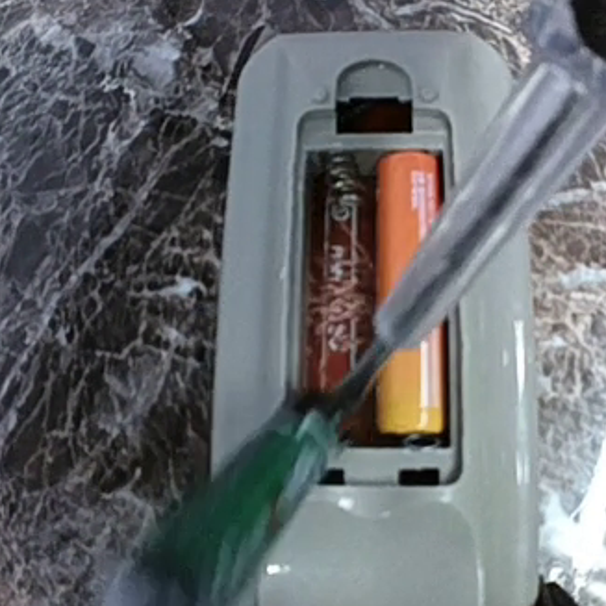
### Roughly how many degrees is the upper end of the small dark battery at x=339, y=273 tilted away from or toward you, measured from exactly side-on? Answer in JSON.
{"direction": "away", "degrees": 18}

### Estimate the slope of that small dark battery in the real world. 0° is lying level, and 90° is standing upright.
1 degree

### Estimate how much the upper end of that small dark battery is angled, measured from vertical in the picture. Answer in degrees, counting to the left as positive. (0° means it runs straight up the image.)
-4

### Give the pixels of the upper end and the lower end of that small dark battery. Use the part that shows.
x=347, y=154 and x=332, y=393

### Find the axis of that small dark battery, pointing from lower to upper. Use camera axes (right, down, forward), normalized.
[0.08, -0.97, 0.25]

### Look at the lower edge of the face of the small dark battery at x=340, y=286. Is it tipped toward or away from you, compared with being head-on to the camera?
Toward

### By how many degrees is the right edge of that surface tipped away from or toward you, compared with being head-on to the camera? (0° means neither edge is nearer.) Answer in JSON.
{"direction": "toward", "degrees": 3}

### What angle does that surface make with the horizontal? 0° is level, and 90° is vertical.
4 degrees

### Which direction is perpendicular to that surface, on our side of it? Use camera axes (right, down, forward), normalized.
[-0.11, -0.26, -0.96]

